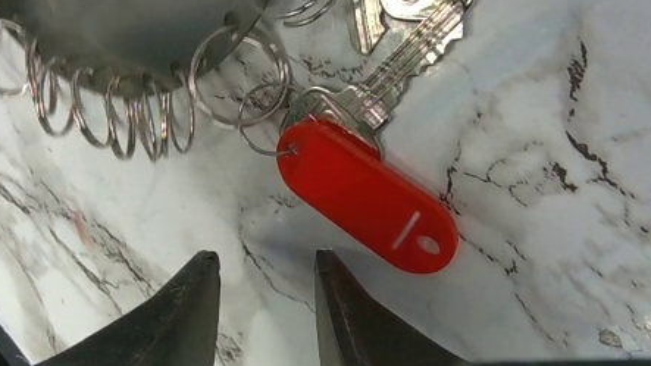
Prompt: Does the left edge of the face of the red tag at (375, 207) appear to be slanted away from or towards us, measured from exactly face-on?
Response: Away.

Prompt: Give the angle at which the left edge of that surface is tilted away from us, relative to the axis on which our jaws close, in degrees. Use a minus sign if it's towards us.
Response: 29

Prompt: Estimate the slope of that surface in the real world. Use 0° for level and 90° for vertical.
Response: 1°.

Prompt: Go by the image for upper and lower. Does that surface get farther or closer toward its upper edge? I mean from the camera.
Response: Closer.

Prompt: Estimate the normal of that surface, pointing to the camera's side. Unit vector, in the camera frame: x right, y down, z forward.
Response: [-0.43, 0.35, -0.83]

